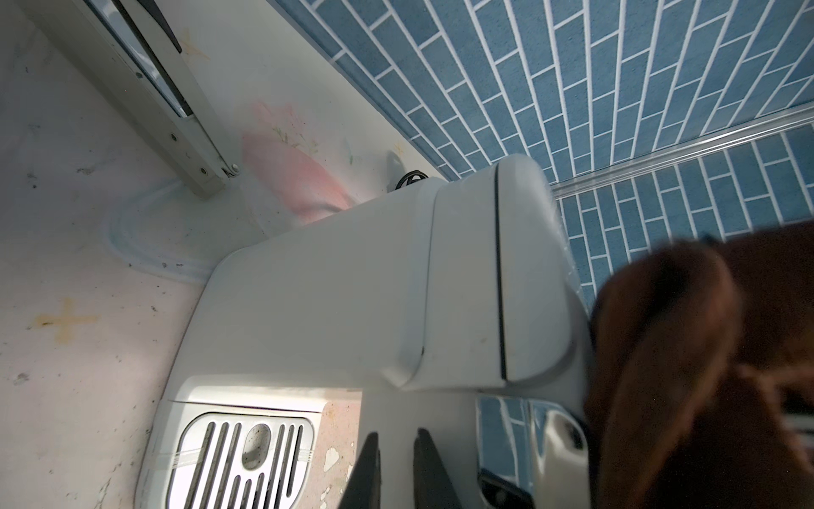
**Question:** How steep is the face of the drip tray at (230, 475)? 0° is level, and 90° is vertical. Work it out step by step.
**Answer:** Normal (right, down, forward): x=0.82, y=-0.18, z=-0.54
Up: x=0.83, y=-0.19, z=-0.52
Result: 2 degrees

